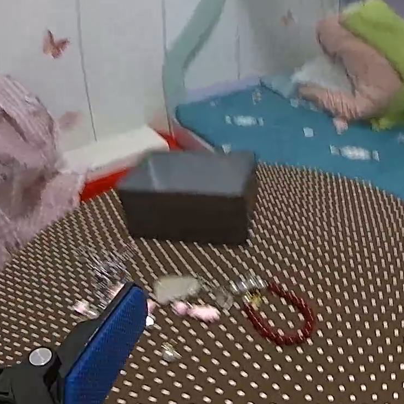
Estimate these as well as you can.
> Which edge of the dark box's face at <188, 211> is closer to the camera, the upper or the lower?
The upper edge.
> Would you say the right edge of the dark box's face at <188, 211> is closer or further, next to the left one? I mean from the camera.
Closer.
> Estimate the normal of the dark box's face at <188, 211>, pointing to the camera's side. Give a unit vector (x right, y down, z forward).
x=-0.28, y=0.56, z=-0.78
